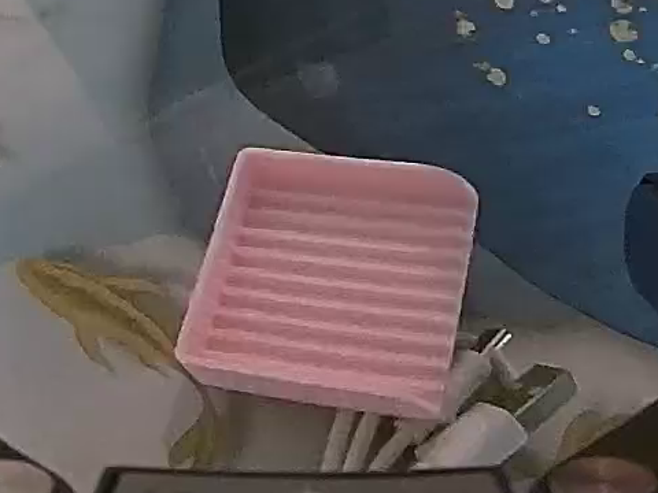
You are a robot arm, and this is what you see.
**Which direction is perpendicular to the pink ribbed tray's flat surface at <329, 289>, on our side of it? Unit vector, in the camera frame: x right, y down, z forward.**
(0.04, -0.36, -0.93)

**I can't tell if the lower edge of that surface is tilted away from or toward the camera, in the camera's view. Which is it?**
Toward.

